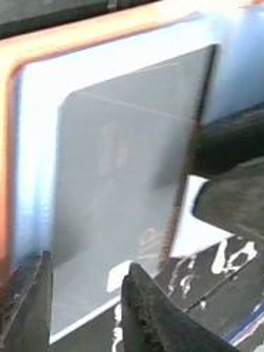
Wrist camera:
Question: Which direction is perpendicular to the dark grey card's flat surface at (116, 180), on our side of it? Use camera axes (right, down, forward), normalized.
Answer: (0.68, 0.50, -0.53)

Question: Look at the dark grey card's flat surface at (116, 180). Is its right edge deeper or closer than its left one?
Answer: deeper

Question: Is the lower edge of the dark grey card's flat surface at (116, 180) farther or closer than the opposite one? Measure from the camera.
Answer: farther

